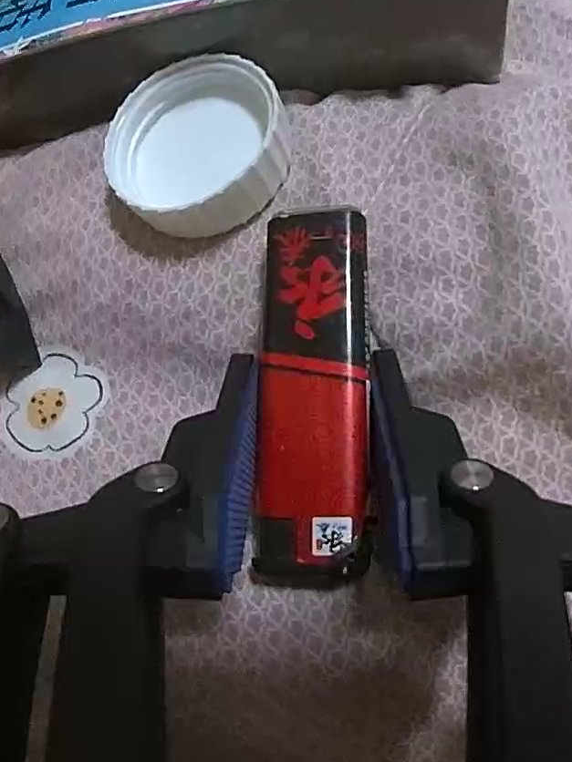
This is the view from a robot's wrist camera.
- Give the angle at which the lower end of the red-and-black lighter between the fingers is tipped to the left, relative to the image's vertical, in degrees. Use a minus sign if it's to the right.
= 0
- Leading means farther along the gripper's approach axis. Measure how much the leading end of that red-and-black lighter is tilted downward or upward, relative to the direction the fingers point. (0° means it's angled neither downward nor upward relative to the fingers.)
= up by 47 degrees
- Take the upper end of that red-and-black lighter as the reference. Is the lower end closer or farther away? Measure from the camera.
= closer
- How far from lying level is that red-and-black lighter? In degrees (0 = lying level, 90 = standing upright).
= 2 degrees
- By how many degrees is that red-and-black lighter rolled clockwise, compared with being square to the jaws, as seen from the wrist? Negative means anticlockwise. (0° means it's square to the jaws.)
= 0
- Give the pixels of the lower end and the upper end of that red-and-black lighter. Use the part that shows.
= [312, 582] and [316, 209]
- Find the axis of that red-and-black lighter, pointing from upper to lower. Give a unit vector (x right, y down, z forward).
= (-0.03, 0.98, -0.21)
